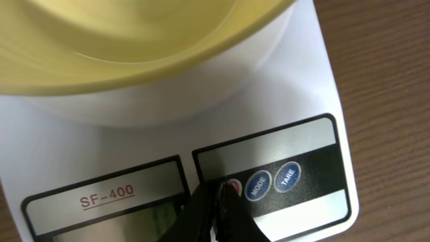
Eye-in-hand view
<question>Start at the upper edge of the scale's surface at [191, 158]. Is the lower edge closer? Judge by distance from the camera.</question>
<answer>no</answer>
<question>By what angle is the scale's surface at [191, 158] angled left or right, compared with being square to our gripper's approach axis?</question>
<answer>right by 7 degrees</answer>
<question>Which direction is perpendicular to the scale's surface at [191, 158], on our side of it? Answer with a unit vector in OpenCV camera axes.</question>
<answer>x=0.10, y=0.07, z=-0.99</answer>
